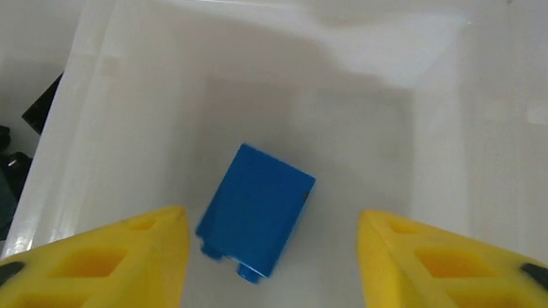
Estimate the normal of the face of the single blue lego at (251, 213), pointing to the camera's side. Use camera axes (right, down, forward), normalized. [-0.03, -0.11, -0.99]
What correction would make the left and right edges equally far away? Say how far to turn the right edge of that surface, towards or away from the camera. Turn it 5 deg away from the camera.
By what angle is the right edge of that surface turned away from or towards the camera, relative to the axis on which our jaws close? 2 deg towards.
